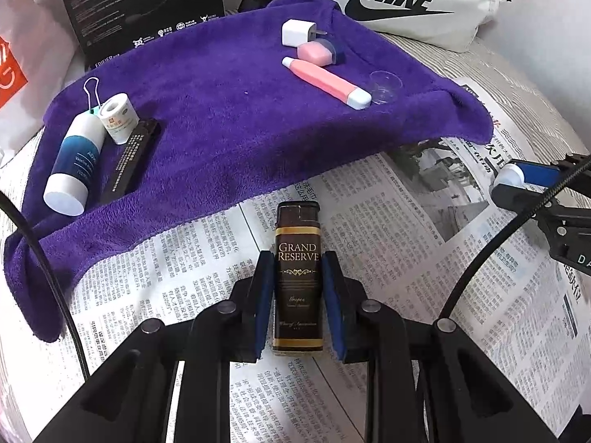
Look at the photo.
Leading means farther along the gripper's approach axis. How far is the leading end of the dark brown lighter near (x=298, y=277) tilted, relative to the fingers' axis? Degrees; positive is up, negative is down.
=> 48
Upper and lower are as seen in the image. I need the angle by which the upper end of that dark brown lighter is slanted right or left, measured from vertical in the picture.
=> 0 degrees
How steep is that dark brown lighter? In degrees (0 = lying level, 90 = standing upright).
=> 4 degrees
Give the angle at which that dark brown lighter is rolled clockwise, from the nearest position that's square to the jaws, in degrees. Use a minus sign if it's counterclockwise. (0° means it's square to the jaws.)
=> 0
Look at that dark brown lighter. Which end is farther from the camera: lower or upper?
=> upper
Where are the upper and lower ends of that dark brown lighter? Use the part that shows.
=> (x=298, y=200) and (x=298, y=353)
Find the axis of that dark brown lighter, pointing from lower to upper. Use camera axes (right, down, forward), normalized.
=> (0.01, -0.93, 0.36)
